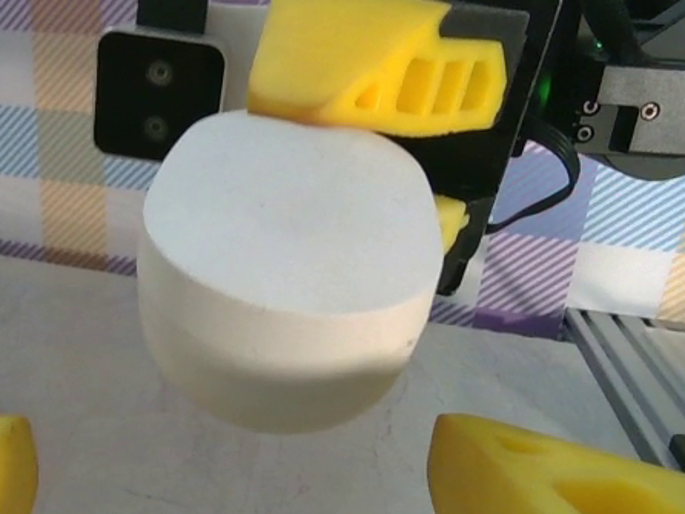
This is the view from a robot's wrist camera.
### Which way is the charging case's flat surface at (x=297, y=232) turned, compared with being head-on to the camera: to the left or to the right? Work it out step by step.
Normal (right, down, forward): (0.25, -0.73, -0.63)
Result: right

